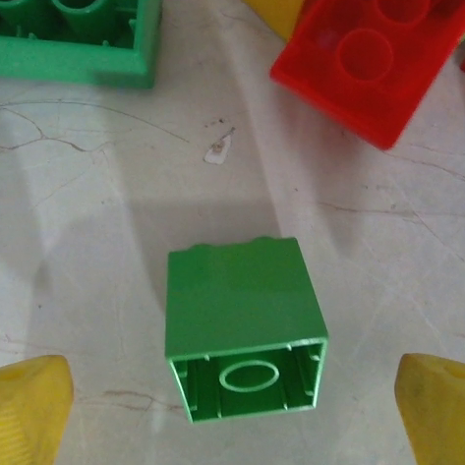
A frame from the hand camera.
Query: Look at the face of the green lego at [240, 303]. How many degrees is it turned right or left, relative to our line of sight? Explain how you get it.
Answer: Normal (right, down, forward): [-0.06, -0.74, -0.67]
Result: 3° left.
